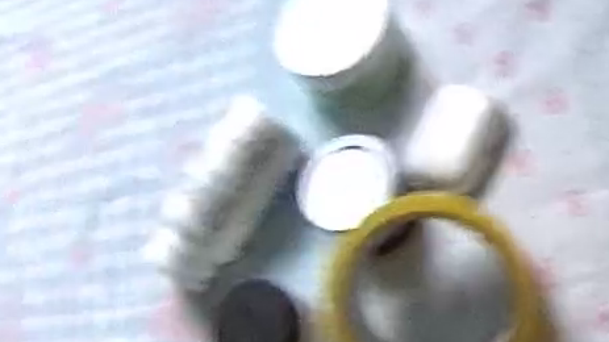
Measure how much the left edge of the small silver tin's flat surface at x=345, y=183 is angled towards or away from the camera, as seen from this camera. 28° away
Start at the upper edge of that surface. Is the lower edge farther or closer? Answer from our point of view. closer
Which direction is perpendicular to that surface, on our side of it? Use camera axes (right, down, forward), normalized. [-0.47, -0.41, -0.78]
